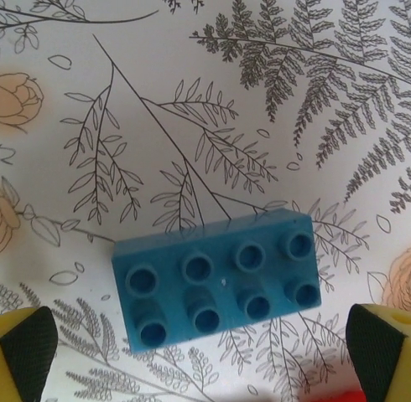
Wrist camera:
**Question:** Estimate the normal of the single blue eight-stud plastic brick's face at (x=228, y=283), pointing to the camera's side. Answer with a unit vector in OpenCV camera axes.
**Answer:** [0.22, 0.09, -0.97]

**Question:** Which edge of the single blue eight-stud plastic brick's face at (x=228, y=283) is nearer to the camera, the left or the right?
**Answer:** The left edge.

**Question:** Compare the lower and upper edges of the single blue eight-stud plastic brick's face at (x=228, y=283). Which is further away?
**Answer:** The lower edge.

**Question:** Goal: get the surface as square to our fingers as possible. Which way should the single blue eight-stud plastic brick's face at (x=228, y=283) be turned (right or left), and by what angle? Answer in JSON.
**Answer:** {"turn": "left", "degrees": 12}

